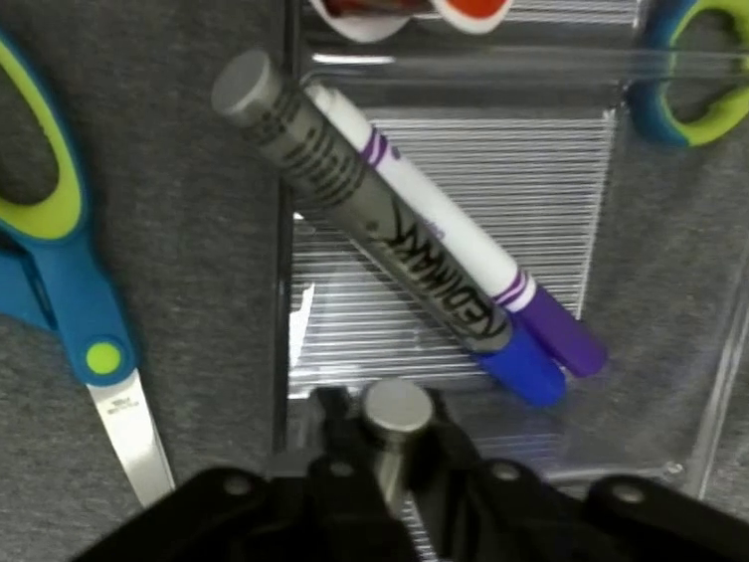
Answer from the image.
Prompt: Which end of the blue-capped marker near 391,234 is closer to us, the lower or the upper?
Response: upper

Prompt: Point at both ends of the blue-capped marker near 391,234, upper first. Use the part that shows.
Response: 226,66 and 556,402

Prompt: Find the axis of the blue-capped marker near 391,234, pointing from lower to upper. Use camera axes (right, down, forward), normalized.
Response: x=-0.50, y=-0.45, z=-0.74

